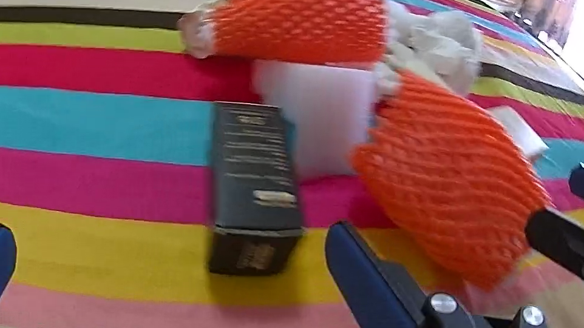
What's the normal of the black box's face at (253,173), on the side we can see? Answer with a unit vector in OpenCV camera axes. (0.27, -0.68, -0.68)
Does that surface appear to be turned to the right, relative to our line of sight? Yes
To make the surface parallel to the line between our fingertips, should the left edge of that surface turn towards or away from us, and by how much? Turn it away from us by 3 degrees
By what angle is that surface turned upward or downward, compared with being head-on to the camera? Up by 43 degrees
